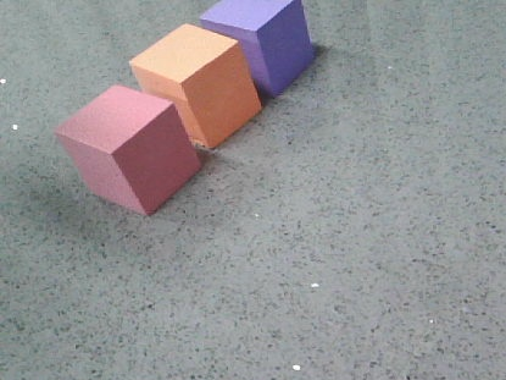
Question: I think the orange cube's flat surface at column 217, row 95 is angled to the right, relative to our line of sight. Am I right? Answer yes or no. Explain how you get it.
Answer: Normal (right, down, forward): x=0.67, y=0.34, z=-0.66
Result: Yes

